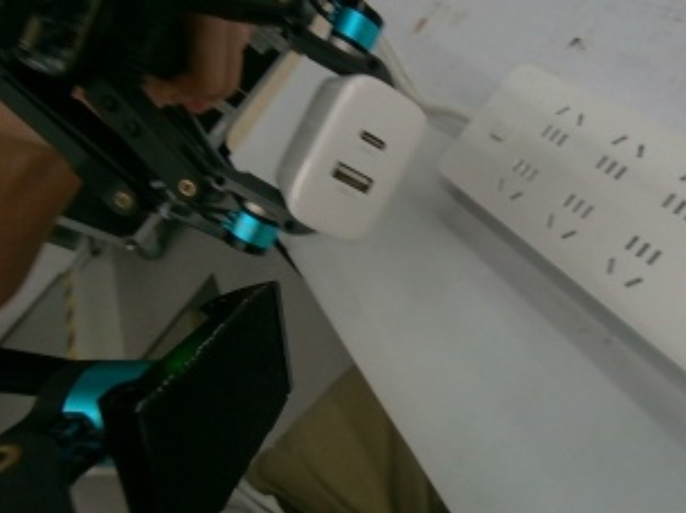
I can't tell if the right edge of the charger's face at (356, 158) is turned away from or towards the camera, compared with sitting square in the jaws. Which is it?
Away from the camera.
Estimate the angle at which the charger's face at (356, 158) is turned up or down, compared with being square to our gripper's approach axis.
1 deg down.
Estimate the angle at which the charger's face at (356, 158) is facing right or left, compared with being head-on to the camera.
9 deg right.
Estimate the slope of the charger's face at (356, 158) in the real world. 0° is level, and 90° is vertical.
67 deg.
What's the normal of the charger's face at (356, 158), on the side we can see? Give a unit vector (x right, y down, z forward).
x=0.14, y=0.28, z=-0.95
